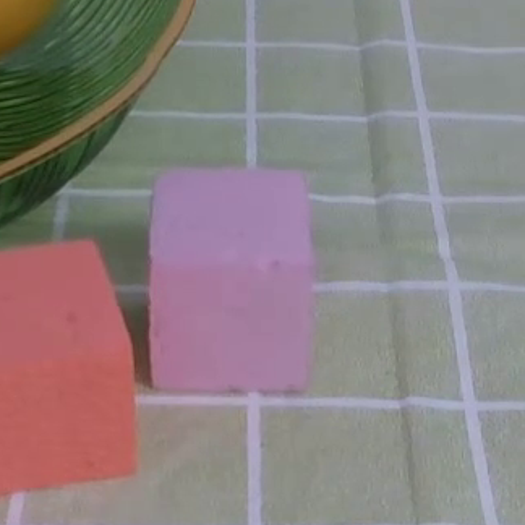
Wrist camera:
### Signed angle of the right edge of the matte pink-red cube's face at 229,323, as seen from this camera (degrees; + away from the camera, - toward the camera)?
1

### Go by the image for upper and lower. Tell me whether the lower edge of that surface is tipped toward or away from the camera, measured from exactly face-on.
away

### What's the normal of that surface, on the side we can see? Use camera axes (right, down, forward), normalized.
(0.03, 0.58, -0.82)

